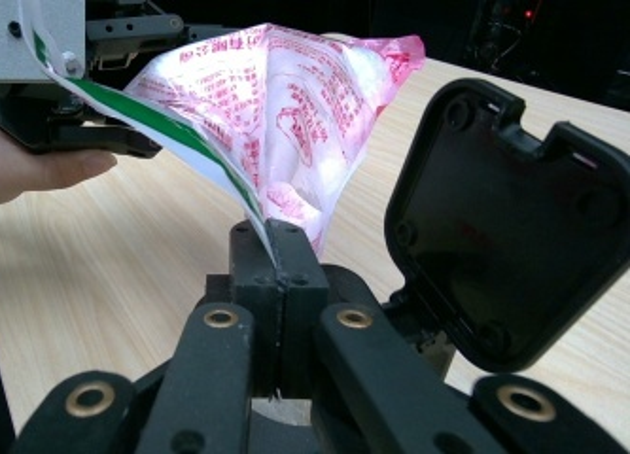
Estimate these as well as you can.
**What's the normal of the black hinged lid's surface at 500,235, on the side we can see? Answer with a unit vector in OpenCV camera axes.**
(-0.92, 0.10, -0.38)

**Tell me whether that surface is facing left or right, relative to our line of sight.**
Left

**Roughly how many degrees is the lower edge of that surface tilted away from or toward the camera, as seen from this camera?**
Away by 9°

